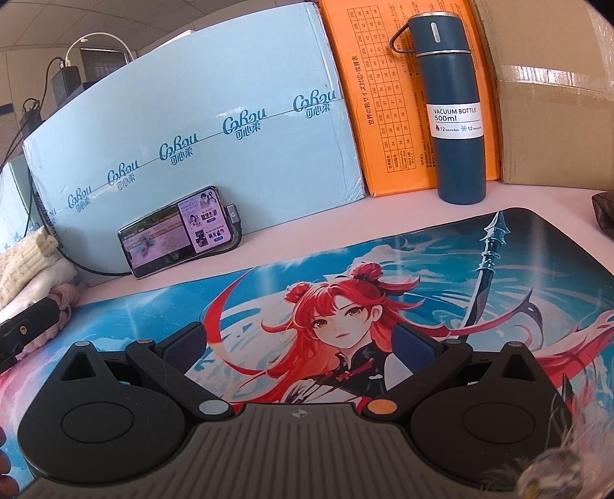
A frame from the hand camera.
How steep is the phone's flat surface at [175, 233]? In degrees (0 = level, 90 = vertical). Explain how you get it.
Normal (right, down, forward): x=0.05, y=0.20, z=-0.98
Up: x=-0.25, y=-0.85, z=-0.46
Result: 74°.
